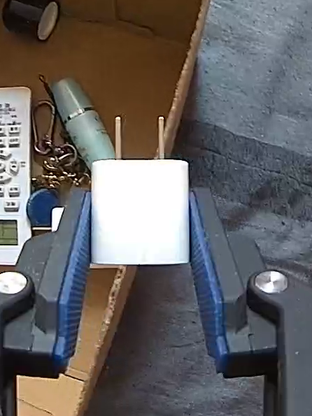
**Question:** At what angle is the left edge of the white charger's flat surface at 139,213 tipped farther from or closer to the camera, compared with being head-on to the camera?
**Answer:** 0 degrees

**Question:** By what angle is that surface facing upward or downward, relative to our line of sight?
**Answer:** 4 degrees up

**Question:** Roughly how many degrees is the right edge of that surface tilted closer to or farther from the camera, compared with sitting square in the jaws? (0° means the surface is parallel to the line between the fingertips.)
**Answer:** 0 degrees

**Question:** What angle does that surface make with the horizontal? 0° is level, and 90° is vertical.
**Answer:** 2 degrees

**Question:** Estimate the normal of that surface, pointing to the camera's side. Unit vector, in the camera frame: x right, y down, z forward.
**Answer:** x=0.04, y=-0.09, z=-1.00

